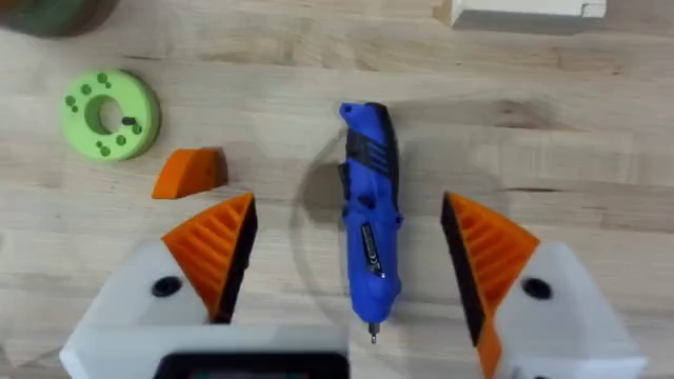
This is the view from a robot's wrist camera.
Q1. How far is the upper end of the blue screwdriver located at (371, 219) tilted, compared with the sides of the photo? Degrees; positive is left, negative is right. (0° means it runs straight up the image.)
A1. 1

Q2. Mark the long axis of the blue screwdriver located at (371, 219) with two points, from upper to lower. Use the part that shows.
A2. (369, 102) and (372, 343)

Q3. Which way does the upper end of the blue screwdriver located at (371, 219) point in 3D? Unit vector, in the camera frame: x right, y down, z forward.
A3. [-0.02, -1.00, -0.04]

